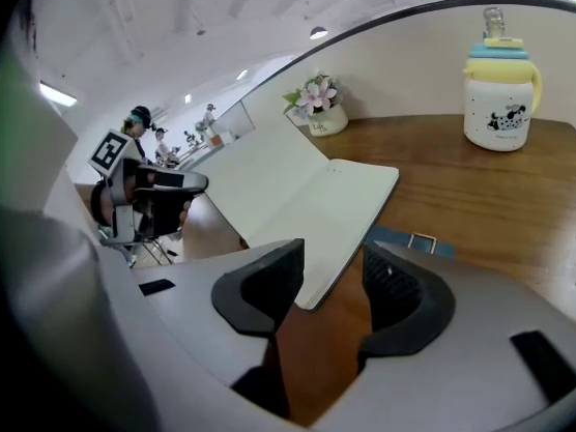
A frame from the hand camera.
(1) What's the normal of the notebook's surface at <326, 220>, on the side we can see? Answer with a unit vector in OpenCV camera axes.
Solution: x=-0.48, y=-0.61, z=-0.63
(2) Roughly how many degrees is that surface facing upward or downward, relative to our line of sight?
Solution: Up by 38°
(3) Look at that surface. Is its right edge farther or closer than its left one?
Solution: Closer
